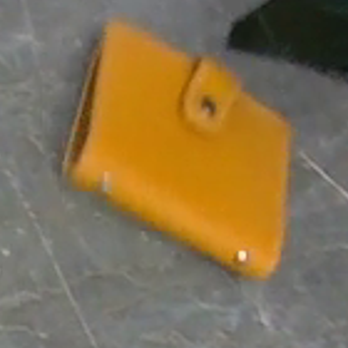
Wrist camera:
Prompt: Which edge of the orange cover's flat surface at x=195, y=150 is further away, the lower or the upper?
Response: the upper edge

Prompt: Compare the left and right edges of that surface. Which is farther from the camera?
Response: the right edge

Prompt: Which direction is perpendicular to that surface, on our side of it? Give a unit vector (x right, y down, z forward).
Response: (0.66, -0.41, -0.63)

